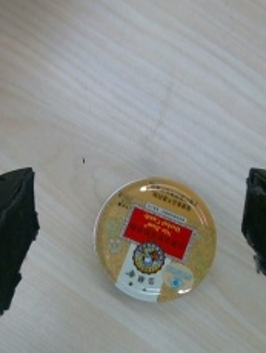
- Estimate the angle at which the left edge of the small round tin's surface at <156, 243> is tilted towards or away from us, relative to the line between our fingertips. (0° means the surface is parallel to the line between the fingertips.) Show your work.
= Normal (right, down, forward): x=0.12, y=-0.11, z=-0.99
Line between the fingertips: x=1.00, y=0.00, z=0.07
Result: towards us by 2 deg
